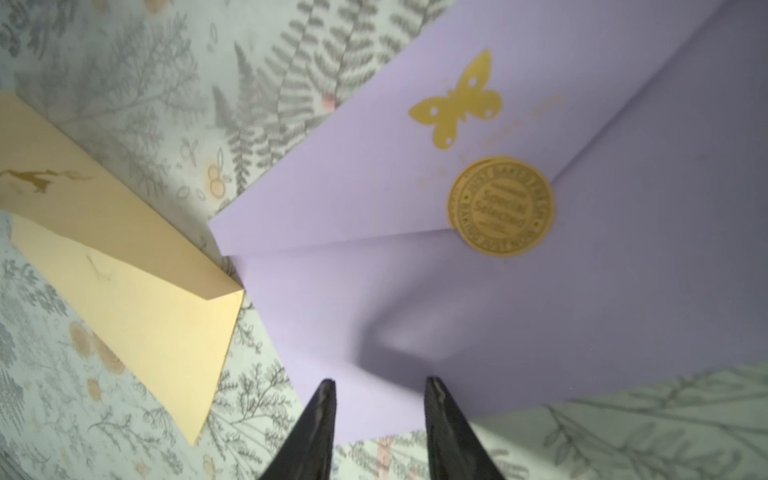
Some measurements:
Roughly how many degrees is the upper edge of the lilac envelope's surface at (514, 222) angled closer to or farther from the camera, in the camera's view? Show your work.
Normal (right, down, forward): [-0.35, 0.17, -0.92]
Result: closer by 7°
